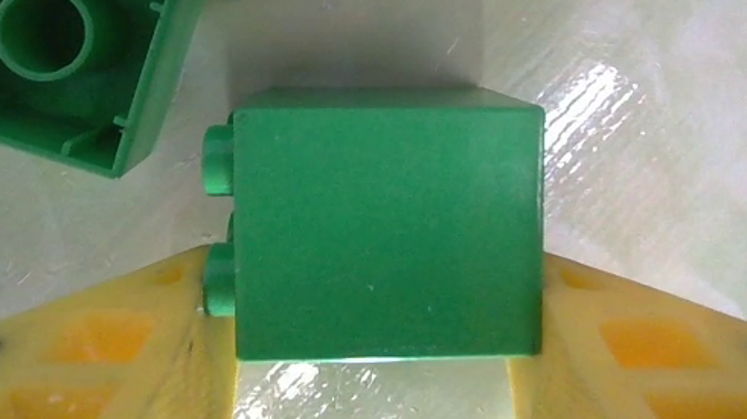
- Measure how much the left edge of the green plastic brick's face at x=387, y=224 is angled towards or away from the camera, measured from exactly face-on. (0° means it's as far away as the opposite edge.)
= 4° towards
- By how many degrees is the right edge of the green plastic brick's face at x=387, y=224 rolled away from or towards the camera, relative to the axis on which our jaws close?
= 3° away
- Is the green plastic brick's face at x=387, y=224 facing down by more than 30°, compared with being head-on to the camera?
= no
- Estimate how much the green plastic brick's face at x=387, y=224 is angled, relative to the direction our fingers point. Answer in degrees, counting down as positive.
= -30
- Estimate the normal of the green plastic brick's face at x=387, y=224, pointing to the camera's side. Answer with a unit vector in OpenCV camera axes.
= (0.05, 0.24, -0.97)
